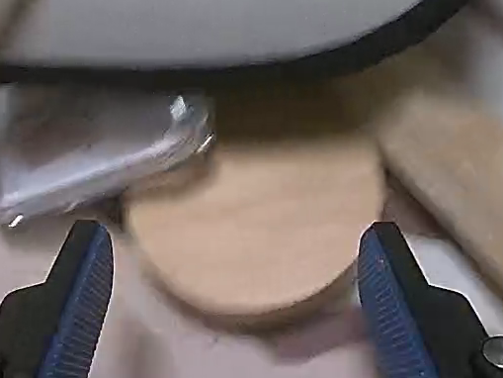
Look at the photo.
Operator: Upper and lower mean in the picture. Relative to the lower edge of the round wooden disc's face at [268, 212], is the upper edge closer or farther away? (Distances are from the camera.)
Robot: Farther away
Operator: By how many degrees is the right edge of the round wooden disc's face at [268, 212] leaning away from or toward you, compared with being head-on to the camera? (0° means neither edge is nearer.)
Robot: Toward me by 5 degrees
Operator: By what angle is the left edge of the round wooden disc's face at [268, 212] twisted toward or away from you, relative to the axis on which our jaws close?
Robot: Away from me by 7 degrees
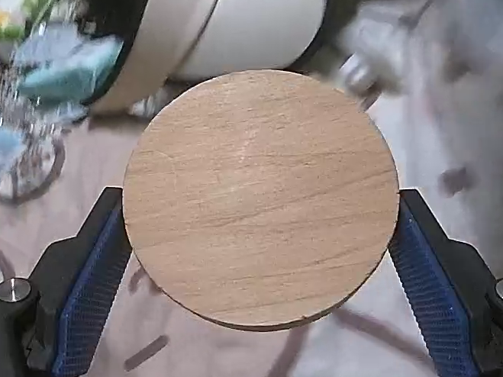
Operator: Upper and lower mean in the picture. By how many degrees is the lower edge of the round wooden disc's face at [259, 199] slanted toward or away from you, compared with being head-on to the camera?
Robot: Toward me by 16 degrees
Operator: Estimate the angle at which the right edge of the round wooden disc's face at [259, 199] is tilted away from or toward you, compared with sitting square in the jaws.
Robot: Toward me by 3 degrees
